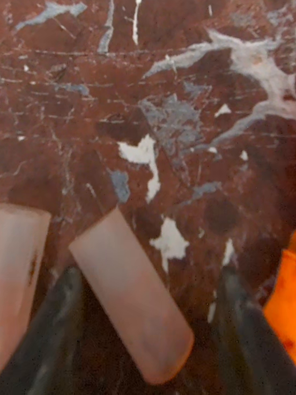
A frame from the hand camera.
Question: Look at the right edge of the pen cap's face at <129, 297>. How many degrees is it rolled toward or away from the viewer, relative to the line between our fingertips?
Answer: 1 degree away

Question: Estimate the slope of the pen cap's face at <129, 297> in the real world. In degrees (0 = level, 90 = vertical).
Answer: 4 degrees

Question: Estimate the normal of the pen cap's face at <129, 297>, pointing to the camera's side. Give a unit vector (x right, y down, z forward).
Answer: [0.04, 0.03, -1.00]

